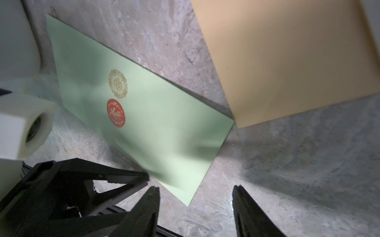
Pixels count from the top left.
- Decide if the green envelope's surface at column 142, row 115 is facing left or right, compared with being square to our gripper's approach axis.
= Left
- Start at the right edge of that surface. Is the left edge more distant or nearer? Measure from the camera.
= More distant
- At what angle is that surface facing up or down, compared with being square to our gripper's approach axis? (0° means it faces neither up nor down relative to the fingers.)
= 3 deg up
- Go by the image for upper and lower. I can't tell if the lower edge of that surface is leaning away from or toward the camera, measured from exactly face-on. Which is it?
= Away
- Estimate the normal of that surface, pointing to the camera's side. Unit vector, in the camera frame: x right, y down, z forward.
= (-0.42, 0.37, -0.83)
